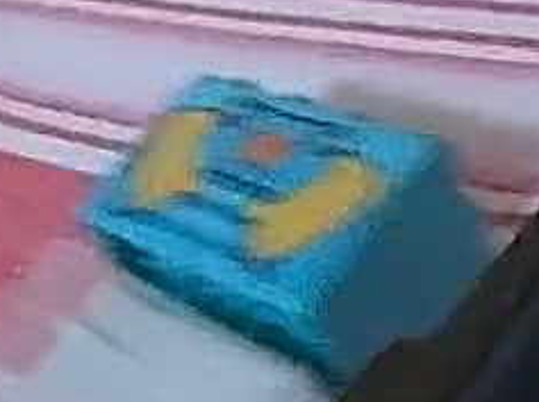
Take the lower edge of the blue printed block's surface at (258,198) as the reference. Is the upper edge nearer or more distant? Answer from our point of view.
More distant.
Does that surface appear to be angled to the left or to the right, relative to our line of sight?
Left.
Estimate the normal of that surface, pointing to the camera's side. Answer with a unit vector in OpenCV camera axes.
[-0.45, -0.67, -0.59]
